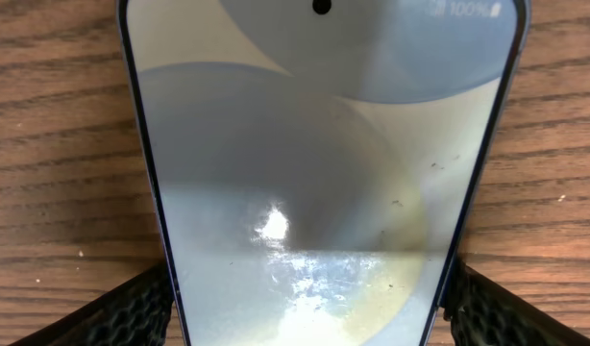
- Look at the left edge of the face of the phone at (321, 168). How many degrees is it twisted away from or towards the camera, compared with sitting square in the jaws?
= 1 degree away.
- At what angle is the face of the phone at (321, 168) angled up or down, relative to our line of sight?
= 26 degrees down.
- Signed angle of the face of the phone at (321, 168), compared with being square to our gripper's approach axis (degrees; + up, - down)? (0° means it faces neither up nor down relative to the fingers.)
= -1
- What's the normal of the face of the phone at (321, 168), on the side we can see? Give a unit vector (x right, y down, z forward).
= x=-0.03, y=0.45, z=-0.89
